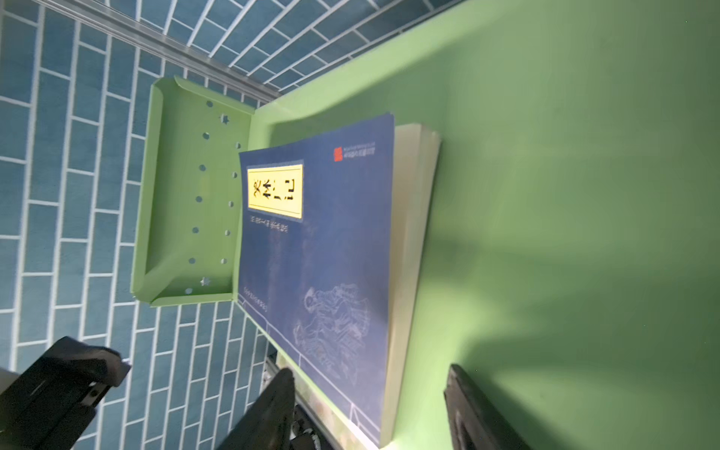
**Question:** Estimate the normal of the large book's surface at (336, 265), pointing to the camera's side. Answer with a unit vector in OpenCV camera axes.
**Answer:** (-0.75, 0.01, -0.66)

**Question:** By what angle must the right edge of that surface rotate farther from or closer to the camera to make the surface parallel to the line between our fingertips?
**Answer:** turn it farther from the camera by 48°

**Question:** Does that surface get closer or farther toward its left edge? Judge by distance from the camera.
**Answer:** farther

